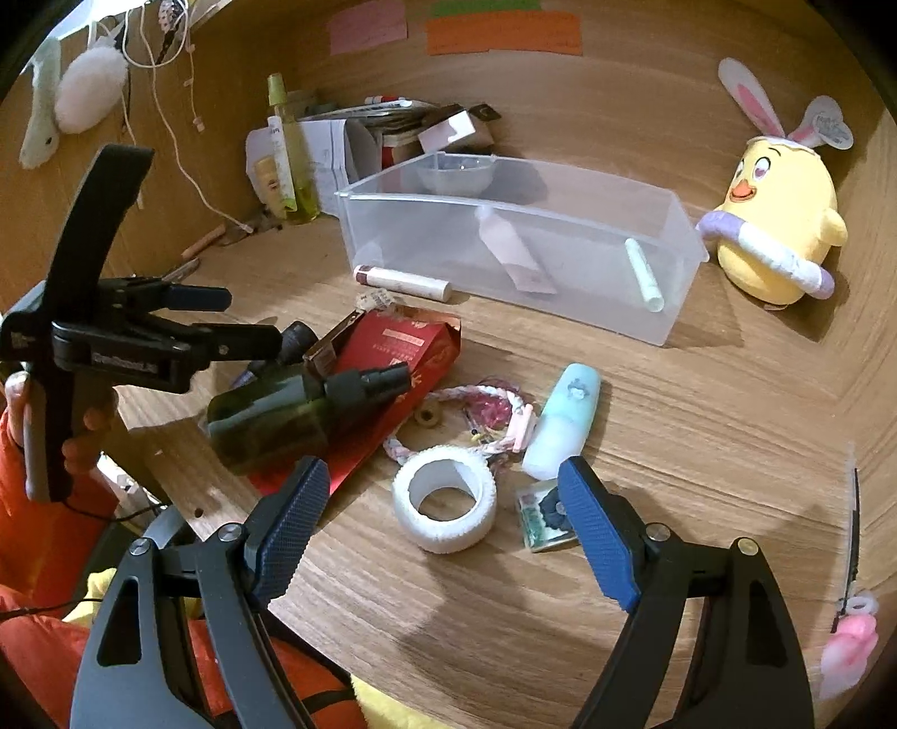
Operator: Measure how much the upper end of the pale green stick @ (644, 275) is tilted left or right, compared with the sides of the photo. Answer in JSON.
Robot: {"direction": "left", "degrees": 21}
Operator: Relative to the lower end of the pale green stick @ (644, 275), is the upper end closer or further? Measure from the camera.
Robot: Closer.
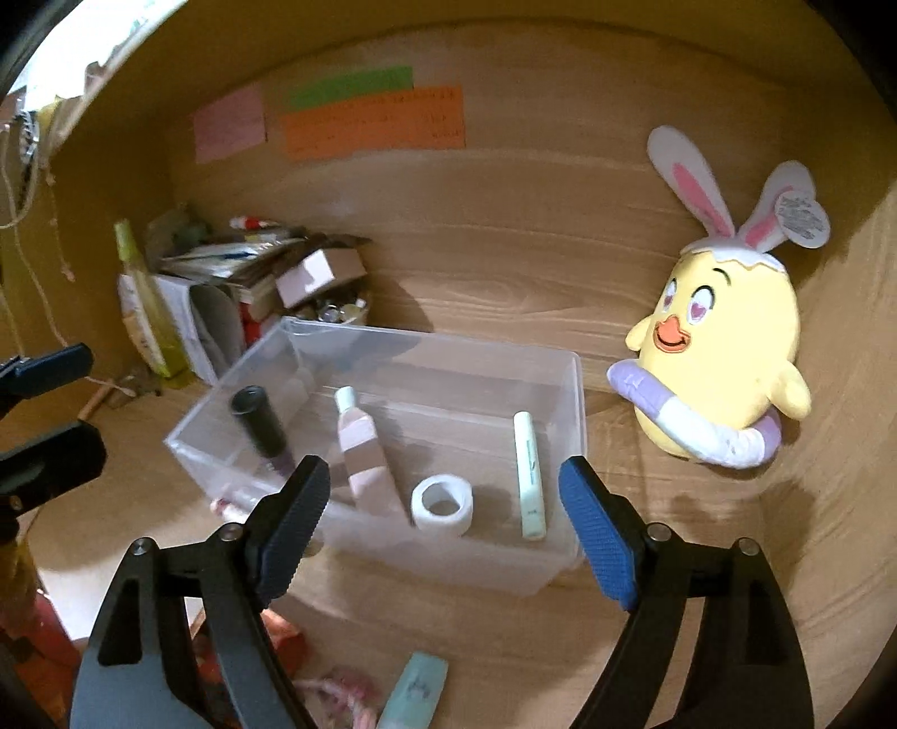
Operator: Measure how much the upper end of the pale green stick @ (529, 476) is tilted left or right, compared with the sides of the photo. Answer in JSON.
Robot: {"direction": "left", "degrees": 6}
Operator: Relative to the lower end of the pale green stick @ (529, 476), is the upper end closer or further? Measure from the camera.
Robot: Further.
